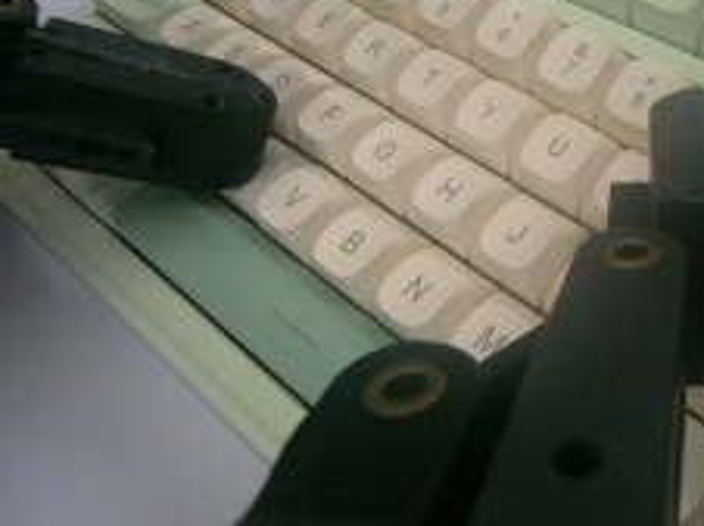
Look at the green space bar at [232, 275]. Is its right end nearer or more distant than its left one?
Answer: nearer
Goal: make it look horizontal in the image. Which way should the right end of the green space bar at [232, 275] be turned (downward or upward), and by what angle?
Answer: turn it 38° up
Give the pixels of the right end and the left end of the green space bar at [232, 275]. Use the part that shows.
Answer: [362, 377] and [82, 159]
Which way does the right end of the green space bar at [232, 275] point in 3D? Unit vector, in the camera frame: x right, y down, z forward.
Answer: [0.62, 0.47, -0.62]
